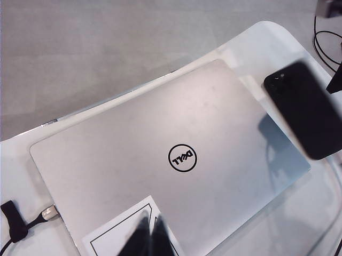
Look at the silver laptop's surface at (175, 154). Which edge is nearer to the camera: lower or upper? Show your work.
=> Normal (right, down, forward): [0.16, -0.40, -0.90]
Result: lower
